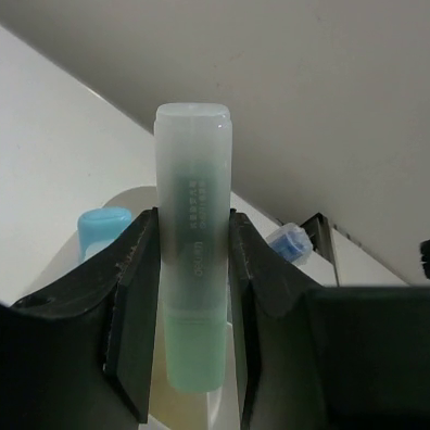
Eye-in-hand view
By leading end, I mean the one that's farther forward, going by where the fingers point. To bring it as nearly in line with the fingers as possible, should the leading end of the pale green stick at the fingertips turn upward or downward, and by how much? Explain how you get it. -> Ends: upper (199, 103); lower (189, 392)
Axis, lower to upper (right, down, forward): x=0.05, y=-0.88, z=-0.47
Fingers: x=-0.01, y=-0.83, z=0.56
Result: Turn it downward by 62°
